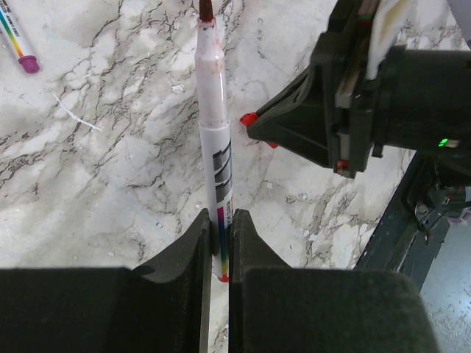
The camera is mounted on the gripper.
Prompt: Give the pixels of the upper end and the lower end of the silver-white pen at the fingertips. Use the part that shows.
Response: (207, 0) and (224, 282)

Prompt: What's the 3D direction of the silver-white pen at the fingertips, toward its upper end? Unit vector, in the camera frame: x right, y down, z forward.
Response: [-0.01, -0.77, -0.64]

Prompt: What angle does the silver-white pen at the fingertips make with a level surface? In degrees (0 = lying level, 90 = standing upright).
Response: 38 degrees

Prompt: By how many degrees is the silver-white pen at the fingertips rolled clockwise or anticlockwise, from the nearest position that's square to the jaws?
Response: 0 degrees

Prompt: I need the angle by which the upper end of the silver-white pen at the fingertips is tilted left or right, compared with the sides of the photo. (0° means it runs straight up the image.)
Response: 3 degrees left

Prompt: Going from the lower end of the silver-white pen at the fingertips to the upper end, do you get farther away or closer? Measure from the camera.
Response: closer

